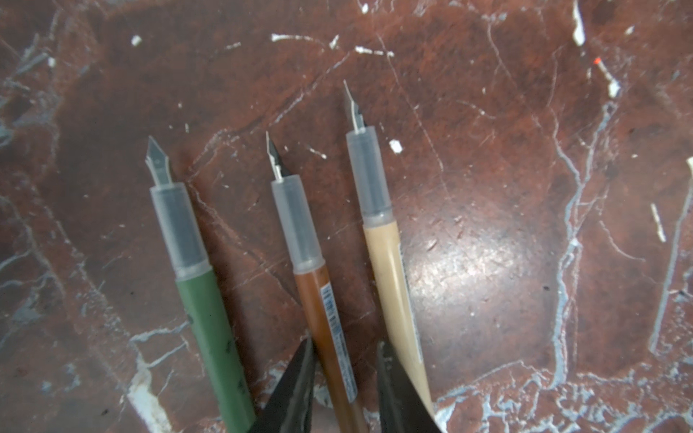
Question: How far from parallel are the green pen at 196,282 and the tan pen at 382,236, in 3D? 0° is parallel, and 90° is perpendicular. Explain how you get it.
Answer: Ends: lower 246,432; upper 147,136
Axis, upper to lower (right, down, forward): [0.26, 0.96, 0.11]
Other ends: upper 347,80; lower 422,418
Other axis, lower to upper: [-0.25, -0.96, -0.14]
Result: 2 degrees

